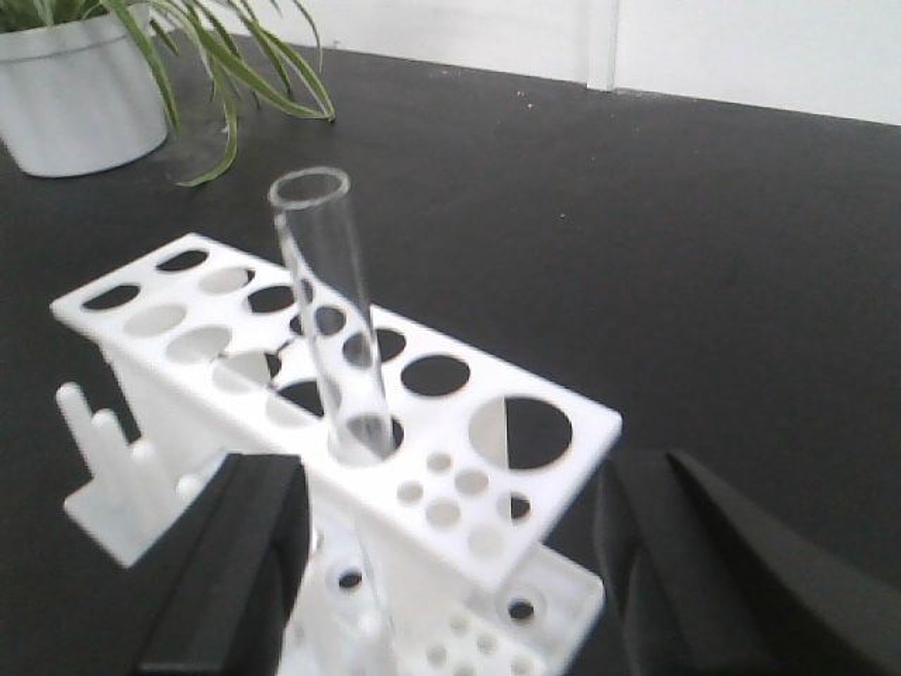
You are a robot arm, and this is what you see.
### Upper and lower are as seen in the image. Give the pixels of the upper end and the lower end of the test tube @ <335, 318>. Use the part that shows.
<301, 169> and <368, 464>

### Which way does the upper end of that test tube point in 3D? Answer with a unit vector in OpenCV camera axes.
x=-0.07, y=-0.76, z=-0.65

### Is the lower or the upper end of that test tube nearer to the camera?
upper

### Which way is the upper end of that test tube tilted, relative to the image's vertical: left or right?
left

